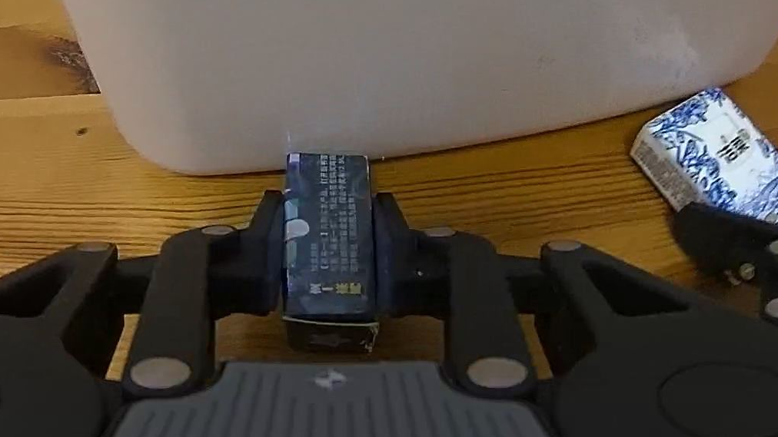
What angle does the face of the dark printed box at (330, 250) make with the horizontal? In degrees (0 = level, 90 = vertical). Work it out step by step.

Normal (right, down, forward): x=0.06, y=-0.56, z=-0.82
Up: x=0.08, y=-0.52, z=-0.85
Result: 3 deg

